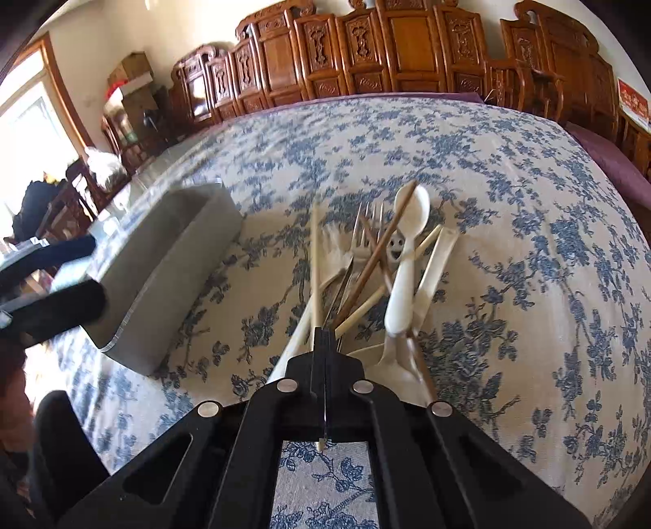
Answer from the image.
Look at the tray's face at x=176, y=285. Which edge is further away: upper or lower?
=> lower
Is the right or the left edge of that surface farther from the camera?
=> right
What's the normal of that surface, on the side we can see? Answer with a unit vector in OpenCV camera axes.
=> [0.92, 0.10, -0.37]
